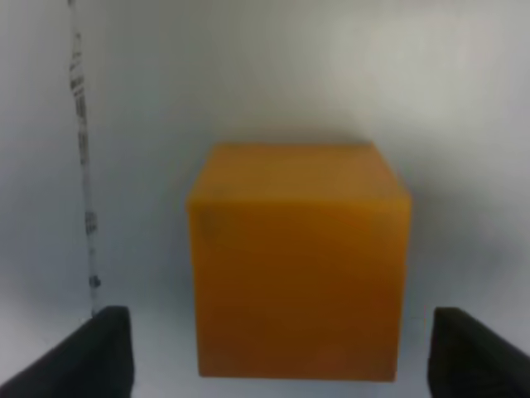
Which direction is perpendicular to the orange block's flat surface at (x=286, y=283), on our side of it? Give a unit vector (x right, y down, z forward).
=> x=-0.04, y=0.32, z=-0.95
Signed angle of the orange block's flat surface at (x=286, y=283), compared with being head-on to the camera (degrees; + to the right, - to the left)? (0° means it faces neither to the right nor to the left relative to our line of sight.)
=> 0
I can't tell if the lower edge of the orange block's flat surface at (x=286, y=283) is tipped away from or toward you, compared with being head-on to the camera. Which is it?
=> away from me
